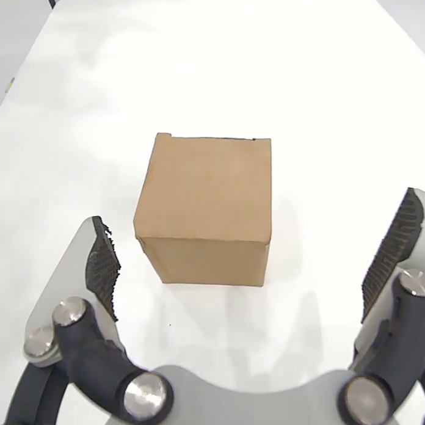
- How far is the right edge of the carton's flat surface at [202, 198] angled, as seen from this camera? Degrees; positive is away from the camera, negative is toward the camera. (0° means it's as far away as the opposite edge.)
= -7
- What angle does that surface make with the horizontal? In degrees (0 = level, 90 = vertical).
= 4 degrees
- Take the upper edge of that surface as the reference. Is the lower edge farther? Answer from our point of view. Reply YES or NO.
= NO
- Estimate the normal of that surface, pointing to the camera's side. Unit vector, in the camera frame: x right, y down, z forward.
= (-0.08, -0.47, -0.88)
